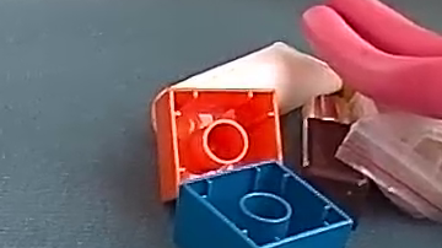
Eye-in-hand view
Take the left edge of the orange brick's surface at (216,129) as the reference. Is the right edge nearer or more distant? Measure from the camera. More distant
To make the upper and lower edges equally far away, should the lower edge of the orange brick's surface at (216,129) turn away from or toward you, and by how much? Turn it away from me by 6°
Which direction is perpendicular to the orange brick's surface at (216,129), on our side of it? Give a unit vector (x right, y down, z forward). (0.27, -0.11, -0.96)
